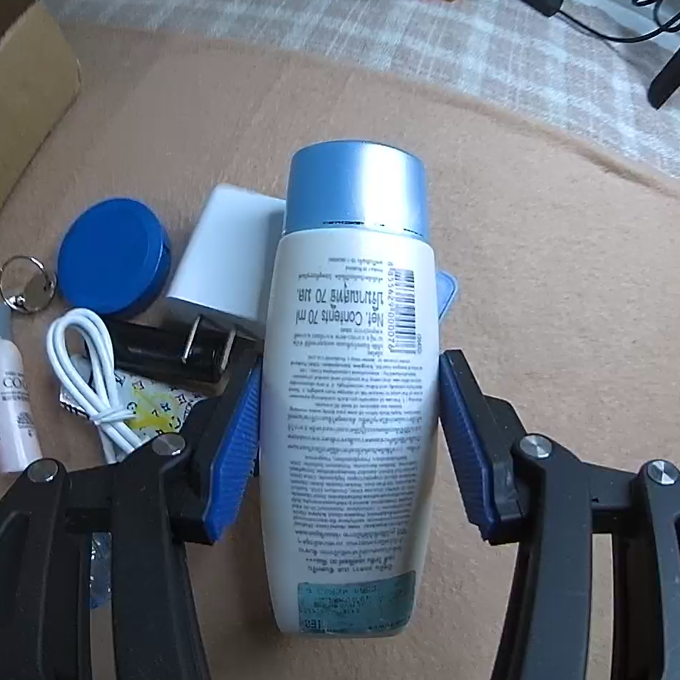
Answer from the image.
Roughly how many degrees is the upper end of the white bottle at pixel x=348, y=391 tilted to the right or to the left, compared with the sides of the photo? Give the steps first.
Ends: upper x=356, y=141; lower x=339, y=636
Result: 2 degrees right

